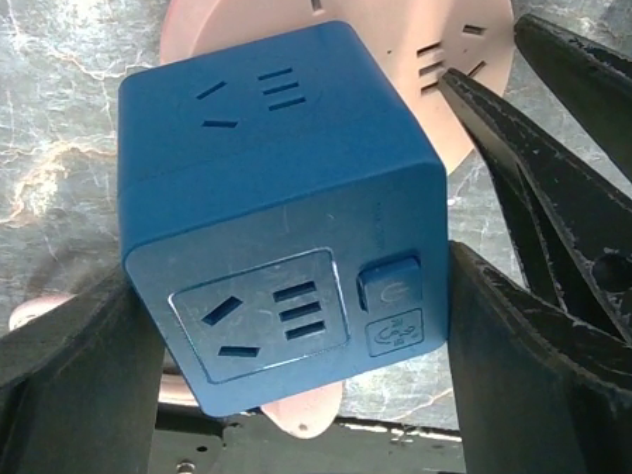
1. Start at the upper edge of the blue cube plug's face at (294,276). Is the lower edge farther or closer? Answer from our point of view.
Farther.
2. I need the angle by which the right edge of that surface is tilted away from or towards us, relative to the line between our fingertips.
12° away.
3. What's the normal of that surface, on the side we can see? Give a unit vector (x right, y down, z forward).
x=0.21, y=0.61, z=-0.77
